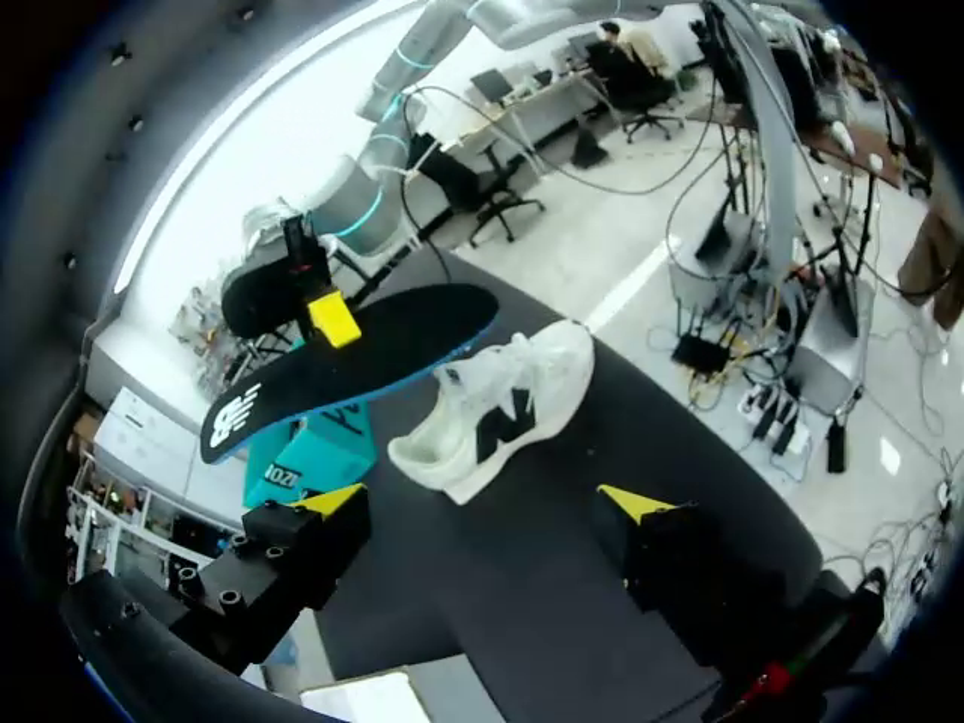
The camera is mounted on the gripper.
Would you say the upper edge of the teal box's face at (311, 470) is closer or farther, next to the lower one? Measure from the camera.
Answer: closer
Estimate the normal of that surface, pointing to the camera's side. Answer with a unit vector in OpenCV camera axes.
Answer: [0.42, 0.52, -0.75]
